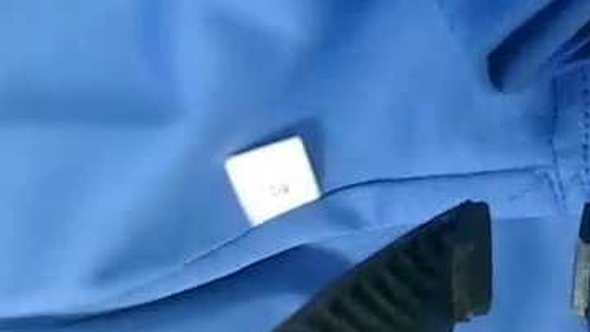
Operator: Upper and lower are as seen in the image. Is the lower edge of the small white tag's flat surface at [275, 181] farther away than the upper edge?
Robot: Yes
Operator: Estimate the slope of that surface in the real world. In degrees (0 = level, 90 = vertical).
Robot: 4 degrees
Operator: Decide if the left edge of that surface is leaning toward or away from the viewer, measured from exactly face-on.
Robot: Away
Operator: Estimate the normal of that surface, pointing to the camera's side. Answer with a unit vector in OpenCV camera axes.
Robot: [-0.24, 0.46, -0.86]
